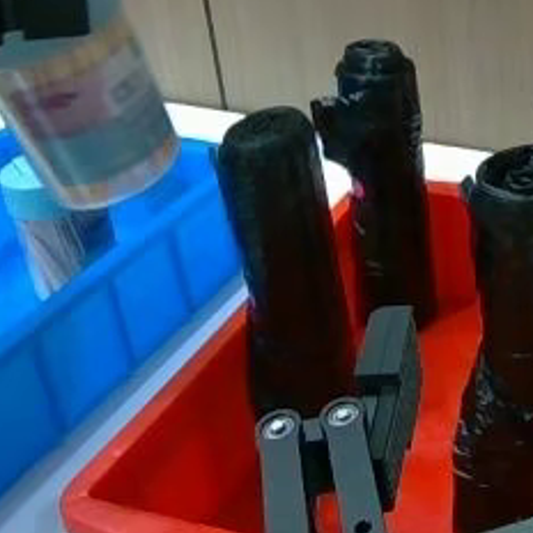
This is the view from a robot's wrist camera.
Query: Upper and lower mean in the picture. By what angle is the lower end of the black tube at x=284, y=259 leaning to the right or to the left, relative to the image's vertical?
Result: right by 11 degrees
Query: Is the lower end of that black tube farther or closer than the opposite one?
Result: farther
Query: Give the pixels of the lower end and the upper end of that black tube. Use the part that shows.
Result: x=314, y=415 and x=256, y=110
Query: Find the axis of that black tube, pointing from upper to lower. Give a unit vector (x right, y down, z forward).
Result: [0.19, 0.84, 0.50]
